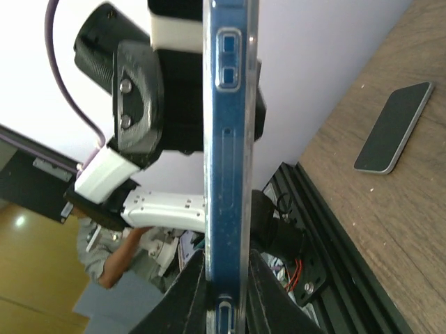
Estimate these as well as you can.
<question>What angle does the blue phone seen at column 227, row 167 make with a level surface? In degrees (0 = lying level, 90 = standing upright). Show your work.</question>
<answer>Ends: upper column 230, row 0; lower column 224, row 333
Axis, lower to upper (right, down, forward): (0.01, -0.97, -0.26)
Up: (-0.87, -0.46, -0.18)
Result: 28°</answer>
